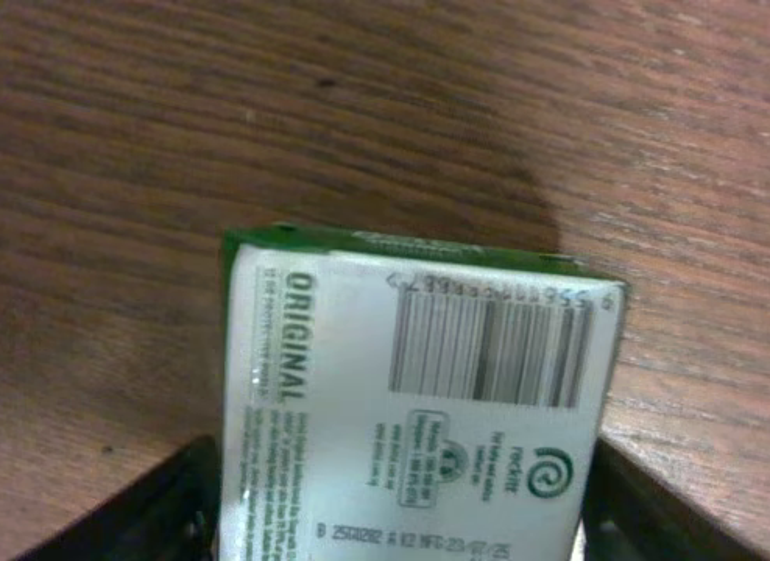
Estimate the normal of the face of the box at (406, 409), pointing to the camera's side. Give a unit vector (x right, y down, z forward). x=0.00, y=0.19, z=-0.98
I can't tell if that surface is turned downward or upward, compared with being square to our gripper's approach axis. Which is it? Up.
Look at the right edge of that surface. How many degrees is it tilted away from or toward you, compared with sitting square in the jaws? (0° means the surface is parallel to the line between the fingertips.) 0 degrees.
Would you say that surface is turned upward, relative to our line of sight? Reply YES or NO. NO
